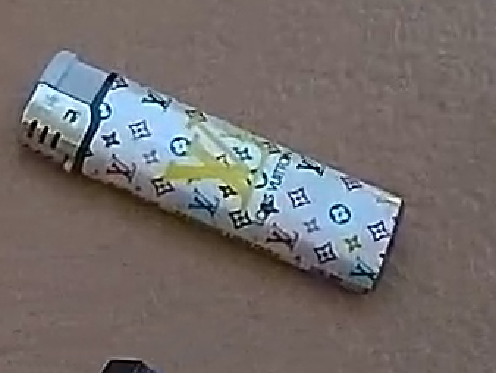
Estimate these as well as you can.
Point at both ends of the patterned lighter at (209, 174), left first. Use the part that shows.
(33, 90) and (388, 255)

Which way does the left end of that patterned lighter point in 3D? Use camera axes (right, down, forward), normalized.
(-0.91, -0.41, 0.03)

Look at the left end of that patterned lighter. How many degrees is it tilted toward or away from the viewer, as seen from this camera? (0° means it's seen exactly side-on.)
5 degrees away

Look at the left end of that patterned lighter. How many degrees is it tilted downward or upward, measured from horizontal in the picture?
25 degrees up

